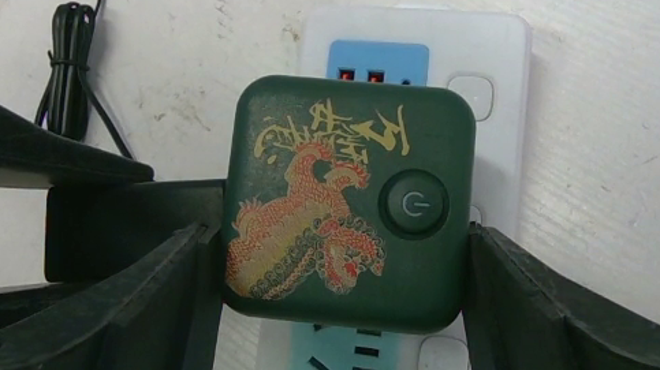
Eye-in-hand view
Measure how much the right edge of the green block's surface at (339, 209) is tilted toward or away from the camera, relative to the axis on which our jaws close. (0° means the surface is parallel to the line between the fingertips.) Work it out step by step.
Normal (right, down, forward): (-0.11, -0.11, -0.99)
Line between the fingertips: (1.00, 0.00, -0.03)
Result: 5° toward the camera
